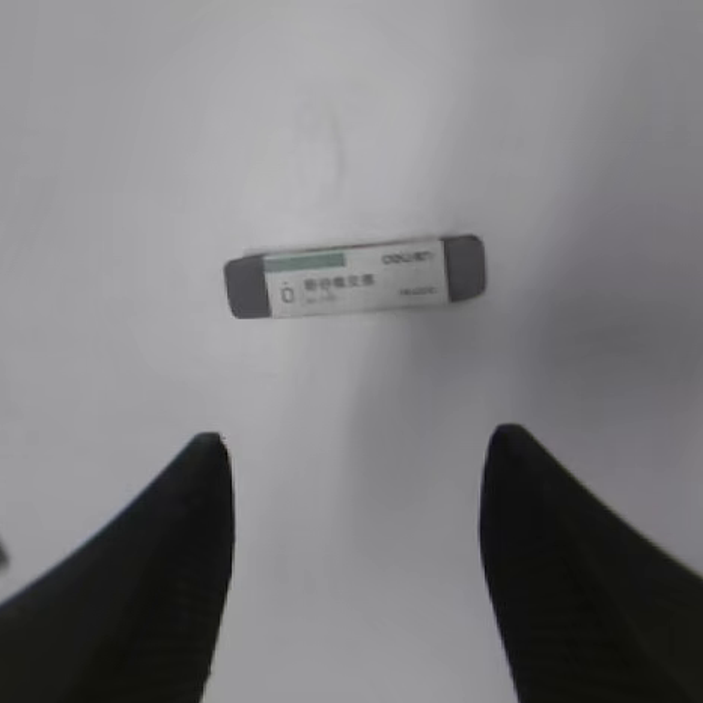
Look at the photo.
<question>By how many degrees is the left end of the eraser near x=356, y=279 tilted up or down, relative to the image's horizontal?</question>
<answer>5 degrees down</answer>
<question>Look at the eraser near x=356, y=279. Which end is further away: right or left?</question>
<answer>the left end</answer>
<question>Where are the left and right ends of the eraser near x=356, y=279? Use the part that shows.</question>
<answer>x=227, y=291 and x=485, y=267</answer>
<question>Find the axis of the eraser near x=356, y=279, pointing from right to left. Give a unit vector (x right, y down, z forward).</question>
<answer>x=-0.99, y=0.08, z=0.15</answer>
